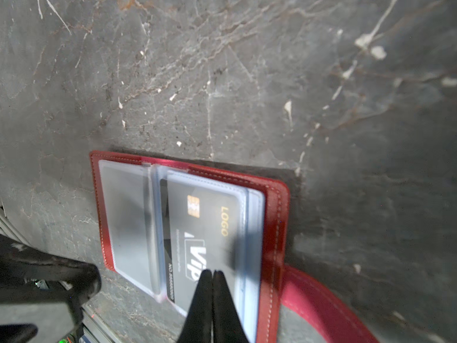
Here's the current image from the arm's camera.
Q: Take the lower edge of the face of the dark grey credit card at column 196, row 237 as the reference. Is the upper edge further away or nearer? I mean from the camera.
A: Nearer
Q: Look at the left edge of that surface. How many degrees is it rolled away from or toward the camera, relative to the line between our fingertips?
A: 34° away
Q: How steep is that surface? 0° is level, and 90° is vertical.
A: 1°
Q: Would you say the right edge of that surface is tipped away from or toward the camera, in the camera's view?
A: Toward
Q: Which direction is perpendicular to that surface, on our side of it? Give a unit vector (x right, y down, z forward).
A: x=-0.49, y=0.23, z=-0.84
